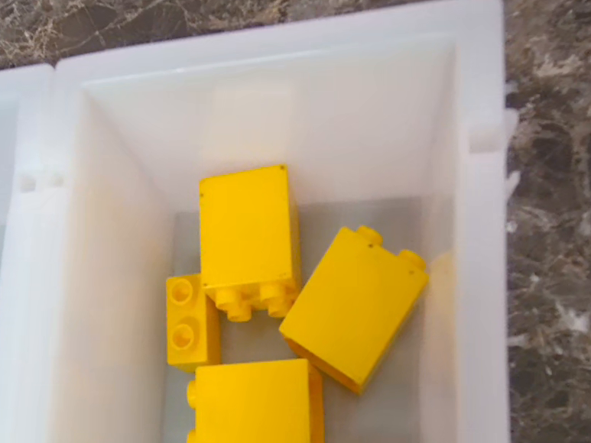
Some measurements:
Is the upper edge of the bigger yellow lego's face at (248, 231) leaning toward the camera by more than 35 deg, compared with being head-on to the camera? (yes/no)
no
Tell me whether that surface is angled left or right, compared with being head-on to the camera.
left
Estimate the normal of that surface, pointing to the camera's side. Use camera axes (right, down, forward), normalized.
[-0.15, -0.39, -0.91]
